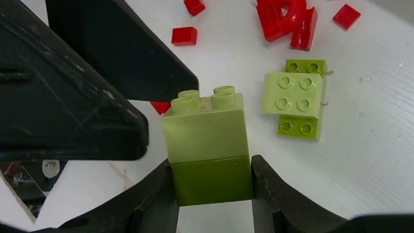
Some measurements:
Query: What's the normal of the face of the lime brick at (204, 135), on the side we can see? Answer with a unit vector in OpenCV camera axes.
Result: x=-0.08, y=0.30, z=-0.95
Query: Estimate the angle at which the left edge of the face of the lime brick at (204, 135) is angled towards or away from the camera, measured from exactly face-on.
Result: 6° away
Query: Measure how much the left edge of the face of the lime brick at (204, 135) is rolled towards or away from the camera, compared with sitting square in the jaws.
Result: 1° away
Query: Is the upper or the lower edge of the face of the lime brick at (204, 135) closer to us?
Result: upper
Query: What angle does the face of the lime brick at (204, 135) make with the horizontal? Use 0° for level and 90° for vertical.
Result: 33°
